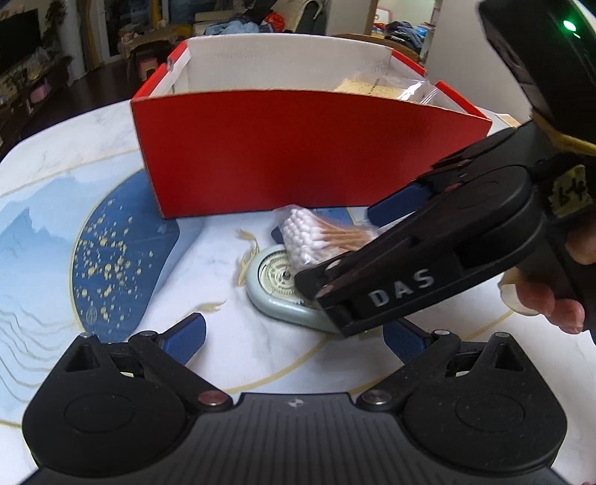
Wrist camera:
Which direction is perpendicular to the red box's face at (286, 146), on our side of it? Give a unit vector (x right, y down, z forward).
x=0.16, y=0.81, z=-0.56
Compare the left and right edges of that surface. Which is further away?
The right edge.
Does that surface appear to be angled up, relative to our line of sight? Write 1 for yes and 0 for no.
0
